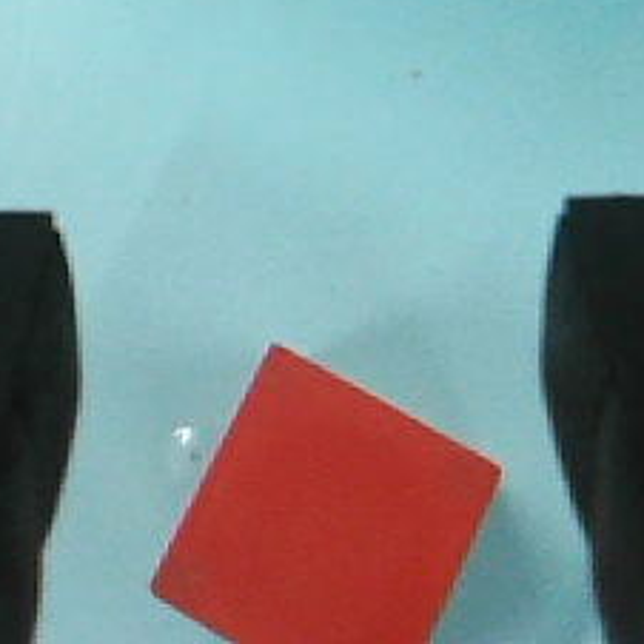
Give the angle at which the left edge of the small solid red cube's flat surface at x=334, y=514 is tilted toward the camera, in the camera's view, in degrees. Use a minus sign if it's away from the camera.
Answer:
-2
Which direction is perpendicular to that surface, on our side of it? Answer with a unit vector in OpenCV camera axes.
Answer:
x=-0.04, y=-0.13, z=-0.99
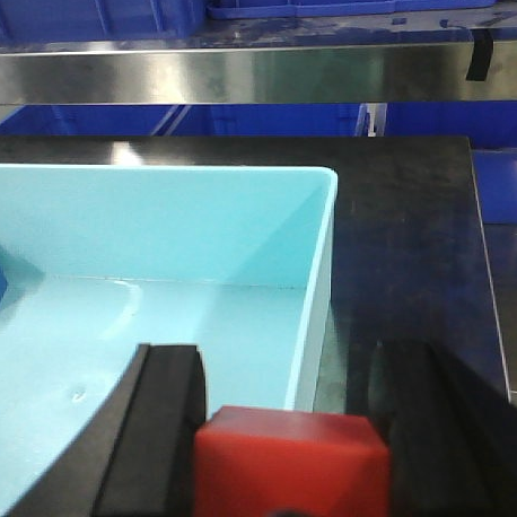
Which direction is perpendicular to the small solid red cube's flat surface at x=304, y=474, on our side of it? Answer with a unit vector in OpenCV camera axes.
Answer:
x=-0.15, y=0.04, z=-0.99
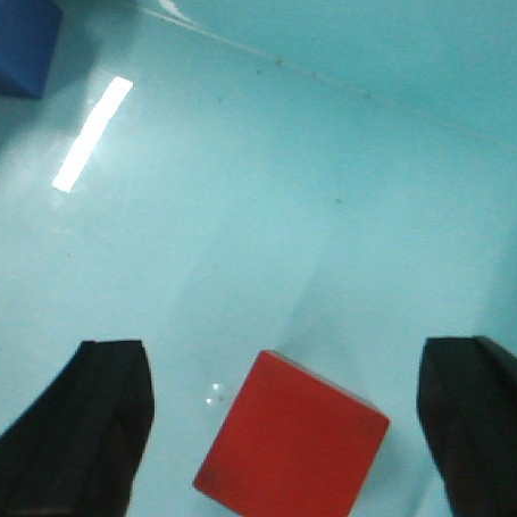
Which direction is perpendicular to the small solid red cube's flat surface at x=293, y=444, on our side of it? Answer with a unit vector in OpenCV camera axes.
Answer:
x=-0.09, y=-0.20, z=-0.97
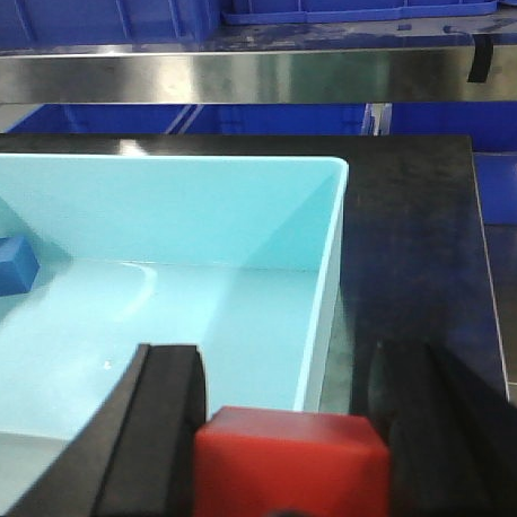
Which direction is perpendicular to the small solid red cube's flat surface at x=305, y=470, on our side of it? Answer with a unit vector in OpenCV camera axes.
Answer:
x=-0.15, y=-0.07, z=-0.99
